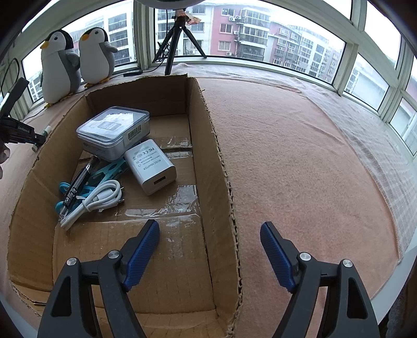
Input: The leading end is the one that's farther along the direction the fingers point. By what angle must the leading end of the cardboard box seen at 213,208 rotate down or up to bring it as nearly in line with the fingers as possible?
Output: turn it 39° down
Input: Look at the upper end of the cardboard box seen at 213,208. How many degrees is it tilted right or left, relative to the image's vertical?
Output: 9° left
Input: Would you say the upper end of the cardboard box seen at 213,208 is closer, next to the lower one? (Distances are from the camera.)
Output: nope
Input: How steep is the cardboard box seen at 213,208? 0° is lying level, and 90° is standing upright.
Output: 0°
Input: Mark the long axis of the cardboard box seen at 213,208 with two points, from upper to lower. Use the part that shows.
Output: 192,77 and 235,337
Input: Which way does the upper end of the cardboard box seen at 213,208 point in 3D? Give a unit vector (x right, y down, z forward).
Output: x=-0.13, y=-0.76, z=0.64
